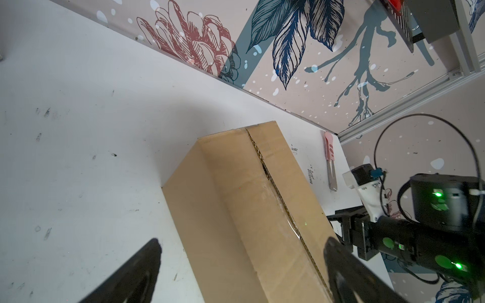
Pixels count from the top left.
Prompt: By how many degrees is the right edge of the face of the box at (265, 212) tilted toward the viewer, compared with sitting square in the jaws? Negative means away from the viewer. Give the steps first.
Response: Normal (right, down, forward): (0.51, -0.41, -0.75)
Line between the fingertips: (1.00, 0.00, 0.02)
Result: -30

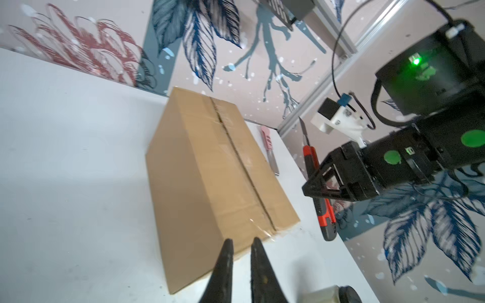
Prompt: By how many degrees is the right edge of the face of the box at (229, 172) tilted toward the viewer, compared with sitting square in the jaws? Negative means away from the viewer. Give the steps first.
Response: Normal (right, down, forward): (0.52, -0.62, -0.59)
Line between the fingertips: (1.00, 0.00, 0.02)
Result: -31

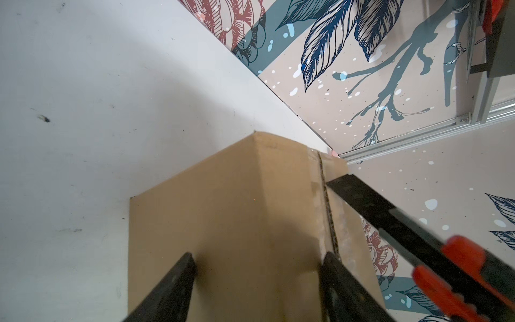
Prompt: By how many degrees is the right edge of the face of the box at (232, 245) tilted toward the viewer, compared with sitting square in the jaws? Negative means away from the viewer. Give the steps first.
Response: Normal (right, down, forward): (-0.62, -0.11, -0.78)
Line between the fingertips: (1.00, 0.00, 0.02)
Result: 39

